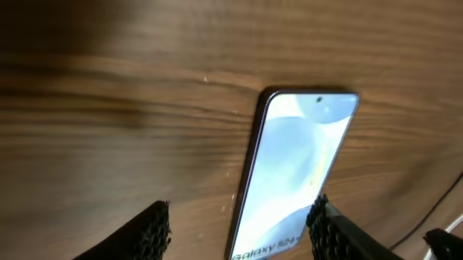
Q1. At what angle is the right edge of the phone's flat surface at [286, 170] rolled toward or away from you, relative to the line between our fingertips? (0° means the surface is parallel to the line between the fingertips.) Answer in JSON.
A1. {"direction": "away", "degrees": 24}

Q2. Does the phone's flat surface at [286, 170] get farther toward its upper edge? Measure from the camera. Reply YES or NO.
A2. NO

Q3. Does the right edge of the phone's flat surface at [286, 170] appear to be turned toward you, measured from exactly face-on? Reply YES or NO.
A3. NO

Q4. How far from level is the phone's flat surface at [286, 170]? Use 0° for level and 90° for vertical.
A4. 1 degree

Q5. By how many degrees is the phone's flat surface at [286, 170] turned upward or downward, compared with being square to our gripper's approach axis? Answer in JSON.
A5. {"direction": "down", "degrees": 5}

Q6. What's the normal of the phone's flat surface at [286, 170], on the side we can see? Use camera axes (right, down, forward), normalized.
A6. (0.40, 0.47, -0.79)

